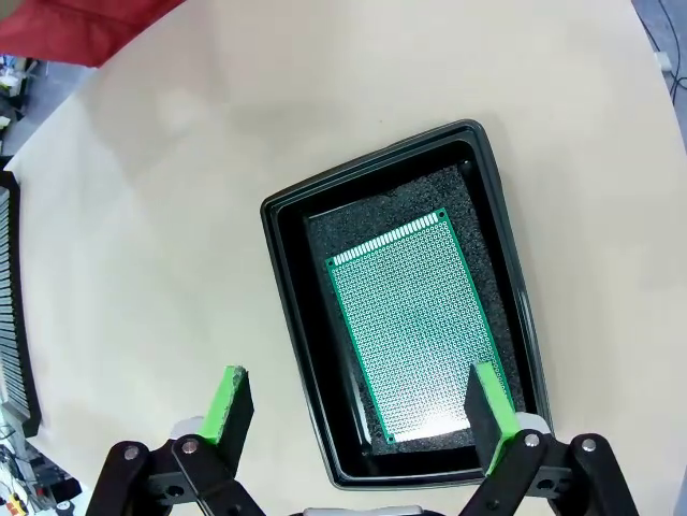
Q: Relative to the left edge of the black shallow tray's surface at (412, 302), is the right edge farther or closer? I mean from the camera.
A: Closer
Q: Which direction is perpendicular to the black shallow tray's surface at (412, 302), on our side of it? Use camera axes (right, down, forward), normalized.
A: (-0.43, -0.02, -0.90)
